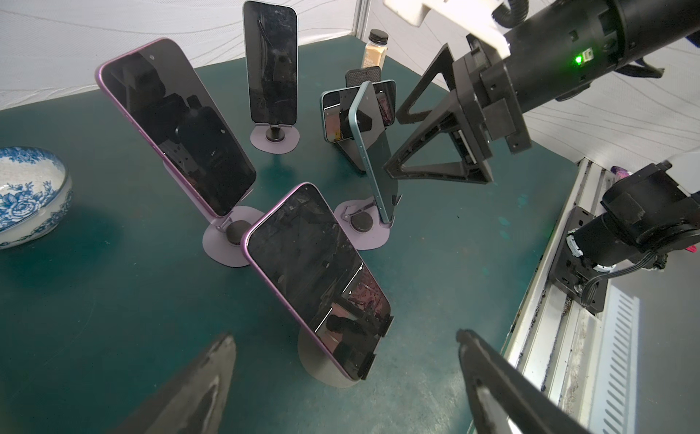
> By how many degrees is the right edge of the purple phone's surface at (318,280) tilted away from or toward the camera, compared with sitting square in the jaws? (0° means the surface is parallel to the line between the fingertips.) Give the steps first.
Normal (right, down, forward): x=0.68, y=-0.10, z=-0.72
Line between the fingertips: x=1.00, y=0.00, z=0.03
Result: 42° away from the camera
